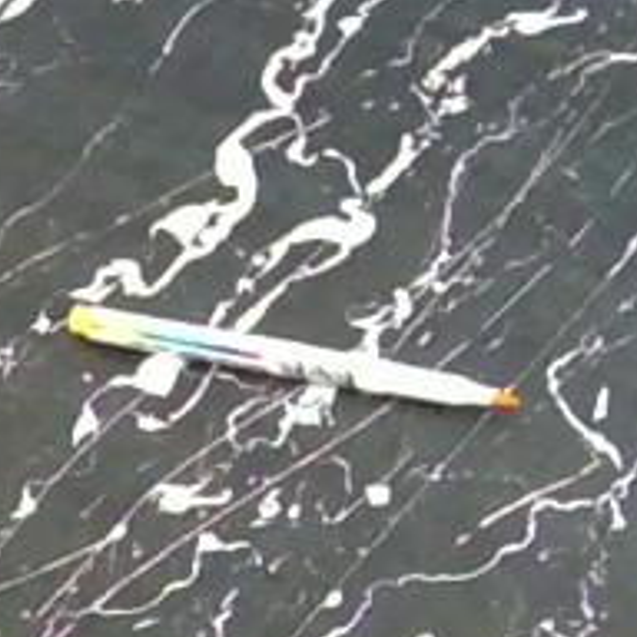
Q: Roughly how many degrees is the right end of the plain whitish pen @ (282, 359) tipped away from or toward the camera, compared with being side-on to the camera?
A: toward by 10°
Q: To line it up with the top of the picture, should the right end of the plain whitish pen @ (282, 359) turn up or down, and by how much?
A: turn it up by 11°
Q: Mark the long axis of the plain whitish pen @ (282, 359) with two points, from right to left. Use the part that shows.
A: (519, 404) and (66, 318)
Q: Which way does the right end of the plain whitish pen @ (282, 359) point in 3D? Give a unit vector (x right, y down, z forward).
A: x=0.96, y=0.21, z=-0.16
